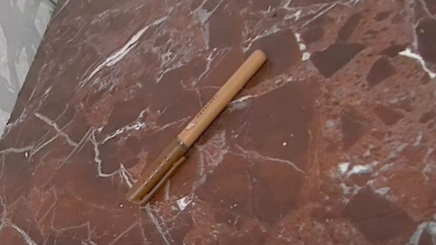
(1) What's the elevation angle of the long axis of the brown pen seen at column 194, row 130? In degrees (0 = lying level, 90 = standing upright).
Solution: 0 degrees
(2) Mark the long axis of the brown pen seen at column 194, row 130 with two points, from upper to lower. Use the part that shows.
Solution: column 263, row 52 and column 131, row 202
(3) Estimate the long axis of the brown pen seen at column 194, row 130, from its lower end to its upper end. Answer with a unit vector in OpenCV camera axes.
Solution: x=0.67, y=-0.74, z=0.01
